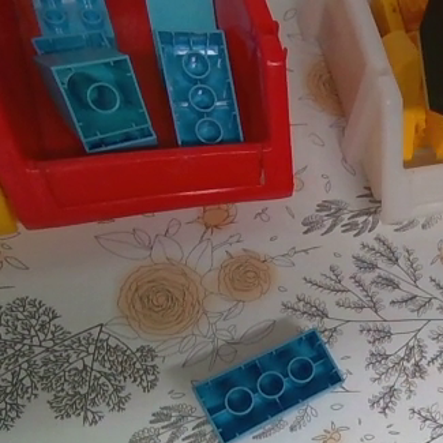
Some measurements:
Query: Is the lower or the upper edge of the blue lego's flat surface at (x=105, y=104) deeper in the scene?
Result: lower
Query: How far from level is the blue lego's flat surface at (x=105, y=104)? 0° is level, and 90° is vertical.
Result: 49°
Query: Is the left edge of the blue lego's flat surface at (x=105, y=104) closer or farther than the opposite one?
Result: closer
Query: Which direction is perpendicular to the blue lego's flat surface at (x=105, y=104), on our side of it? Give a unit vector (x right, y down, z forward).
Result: (0.39, 0.29, -0.87)
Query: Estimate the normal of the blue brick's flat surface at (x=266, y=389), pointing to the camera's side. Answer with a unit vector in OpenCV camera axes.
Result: (0.00, -0.42, -0.91)
